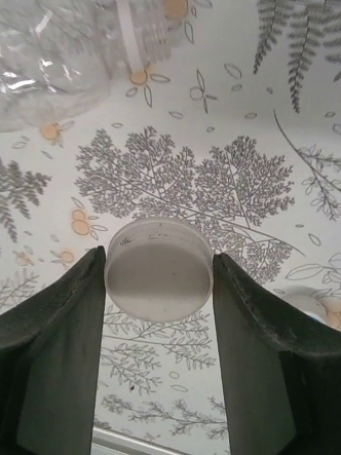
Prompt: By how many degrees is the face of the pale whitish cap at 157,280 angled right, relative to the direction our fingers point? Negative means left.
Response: 0

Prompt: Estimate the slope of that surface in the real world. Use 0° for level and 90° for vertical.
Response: 15°

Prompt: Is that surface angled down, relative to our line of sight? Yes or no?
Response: yes

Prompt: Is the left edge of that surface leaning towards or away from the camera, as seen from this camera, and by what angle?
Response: 2° away

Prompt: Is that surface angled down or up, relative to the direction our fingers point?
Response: up

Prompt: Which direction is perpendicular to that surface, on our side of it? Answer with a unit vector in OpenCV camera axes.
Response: [0.00, 0.53, -0.85]

